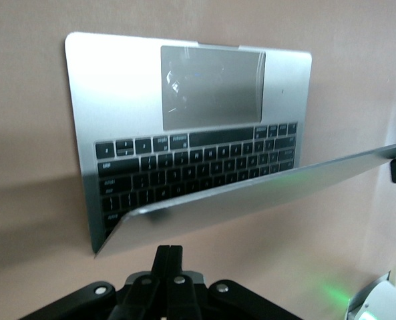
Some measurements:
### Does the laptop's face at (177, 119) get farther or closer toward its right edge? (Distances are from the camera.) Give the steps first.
Normal (right, down, forward): [0.51, 0.23, -0.83]
Result: Farther.

